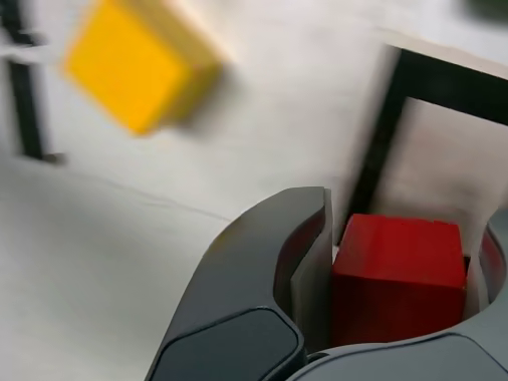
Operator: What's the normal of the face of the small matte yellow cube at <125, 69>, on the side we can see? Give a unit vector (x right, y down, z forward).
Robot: x=-0.31, y=0.36, z=-0.88
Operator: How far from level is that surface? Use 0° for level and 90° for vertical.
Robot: 1°
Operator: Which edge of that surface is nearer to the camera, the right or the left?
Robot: the right edge
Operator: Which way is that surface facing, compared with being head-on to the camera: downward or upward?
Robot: downward
